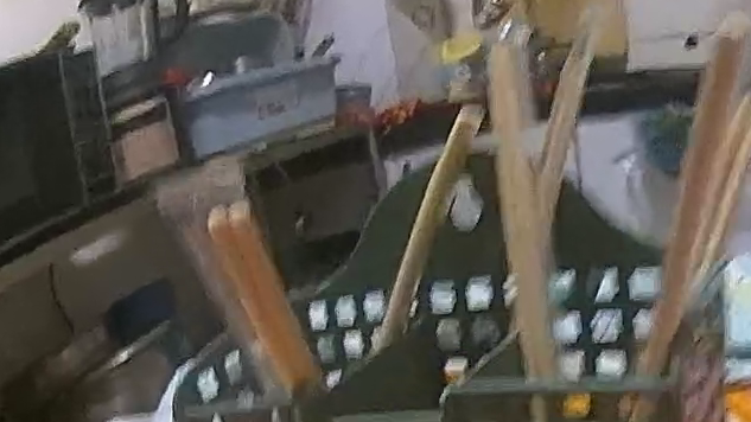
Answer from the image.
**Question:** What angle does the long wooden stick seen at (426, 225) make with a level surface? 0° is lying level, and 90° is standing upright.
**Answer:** 59°.

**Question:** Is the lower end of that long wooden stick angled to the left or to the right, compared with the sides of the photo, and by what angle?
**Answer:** 20° left.

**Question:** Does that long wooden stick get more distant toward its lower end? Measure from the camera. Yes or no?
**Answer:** Yes.

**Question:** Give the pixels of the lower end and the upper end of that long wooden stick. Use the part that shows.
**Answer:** (385, 350) and (475, 104)

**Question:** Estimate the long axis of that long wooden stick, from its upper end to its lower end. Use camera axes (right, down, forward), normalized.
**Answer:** [-0.27, 0.95, 0.17]

